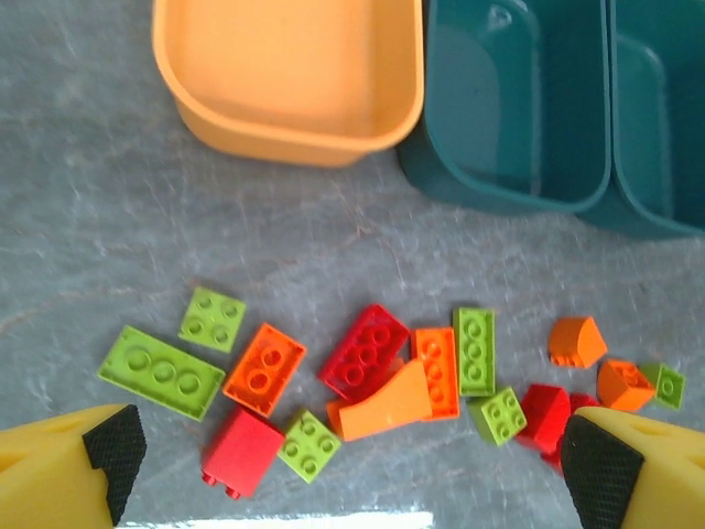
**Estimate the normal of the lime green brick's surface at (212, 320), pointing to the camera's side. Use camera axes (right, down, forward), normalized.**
[0.35, -0.16, -0.92]

